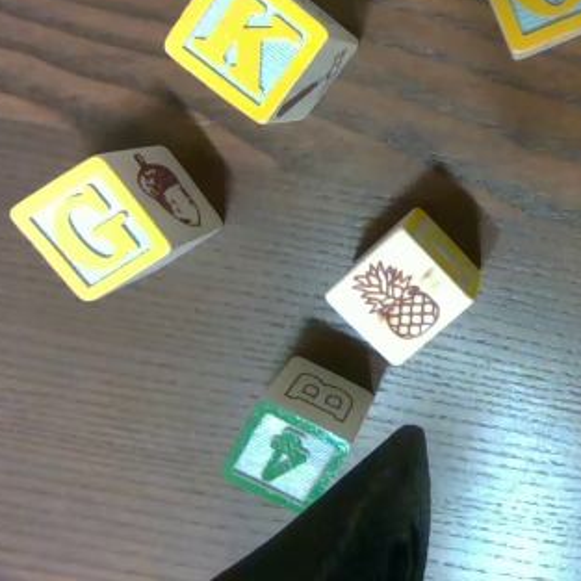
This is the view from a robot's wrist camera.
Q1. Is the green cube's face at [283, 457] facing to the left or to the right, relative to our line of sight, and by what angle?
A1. To the left by 21 degrees

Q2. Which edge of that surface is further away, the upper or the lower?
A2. The lower edge

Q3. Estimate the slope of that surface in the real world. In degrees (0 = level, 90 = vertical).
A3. 0 degrees

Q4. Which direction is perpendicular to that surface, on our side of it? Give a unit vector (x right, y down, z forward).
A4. x=-0.33, y=0.31, z=-0.89

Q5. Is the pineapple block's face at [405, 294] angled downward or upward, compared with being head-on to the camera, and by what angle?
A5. Downward by 19 degrees

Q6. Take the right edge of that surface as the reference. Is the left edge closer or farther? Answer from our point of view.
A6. Farther

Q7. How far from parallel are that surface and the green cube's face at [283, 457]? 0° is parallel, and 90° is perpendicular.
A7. 0 degrees

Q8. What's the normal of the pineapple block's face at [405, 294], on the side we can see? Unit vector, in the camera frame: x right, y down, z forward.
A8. x=-0.33, y=0.31, z=-0.89

